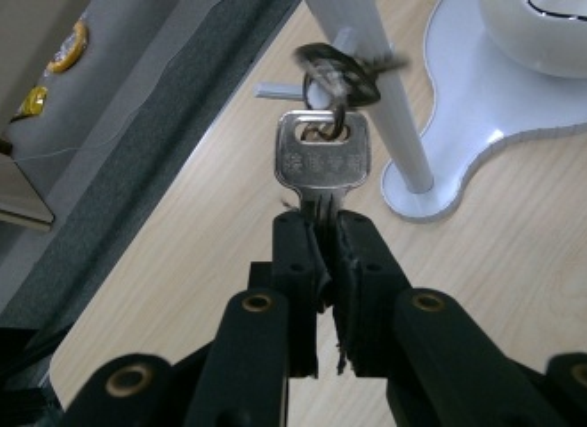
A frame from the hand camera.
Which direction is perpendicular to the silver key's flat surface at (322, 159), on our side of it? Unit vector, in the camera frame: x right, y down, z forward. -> (-0.03, 0.02, -1.00)
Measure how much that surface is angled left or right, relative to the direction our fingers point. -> 2° left
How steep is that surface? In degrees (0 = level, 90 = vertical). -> 30°
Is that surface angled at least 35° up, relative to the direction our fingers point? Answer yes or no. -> No
